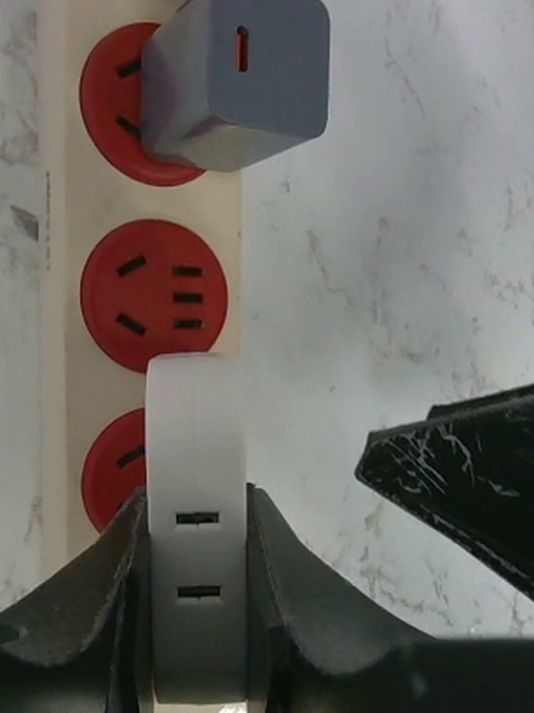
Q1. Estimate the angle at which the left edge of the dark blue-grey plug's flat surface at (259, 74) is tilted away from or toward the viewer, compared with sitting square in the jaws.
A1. 25 deg toward

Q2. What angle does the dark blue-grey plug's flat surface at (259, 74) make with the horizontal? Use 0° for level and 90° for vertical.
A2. 4 deg

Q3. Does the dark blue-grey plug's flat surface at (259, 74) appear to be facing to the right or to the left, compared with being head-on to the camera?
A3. Right

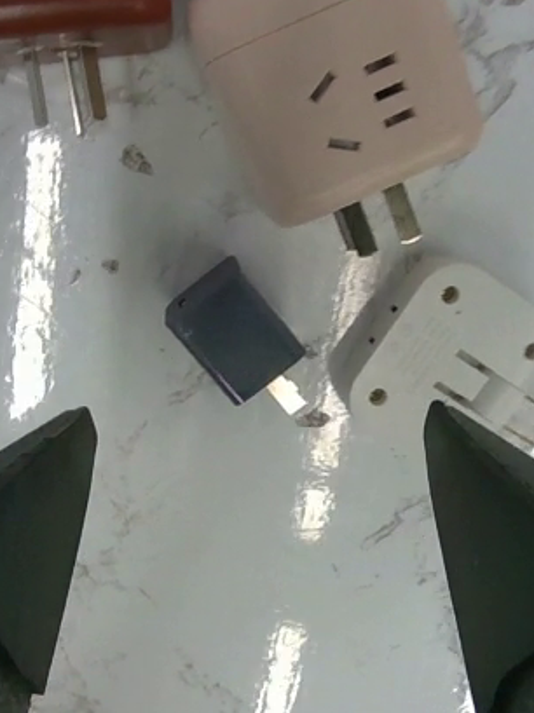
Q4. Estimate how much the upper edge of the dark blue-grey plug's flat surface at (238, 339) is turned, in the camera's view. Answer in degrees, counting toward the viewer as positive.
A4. 8

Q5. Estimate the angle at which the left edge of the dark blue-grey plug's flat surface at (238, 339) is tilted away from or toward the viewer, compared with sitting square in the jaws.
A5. 13 deg toward

